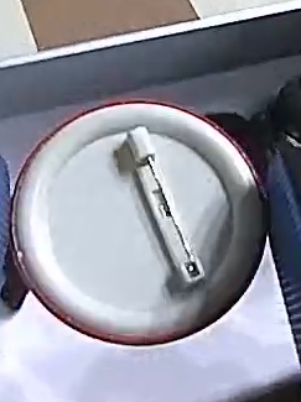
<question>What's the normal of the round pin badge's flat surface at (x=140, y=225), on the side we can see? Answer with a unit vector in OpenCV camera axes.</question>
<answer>x=0.03, y=-0.26, z=-0.96</answer>
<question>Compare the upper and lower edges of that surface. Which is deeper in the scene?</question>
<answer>upper</answer>
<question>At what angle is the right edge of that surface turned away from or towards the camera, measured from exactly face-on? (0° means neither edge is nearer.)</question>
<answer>away by 1°</answer>
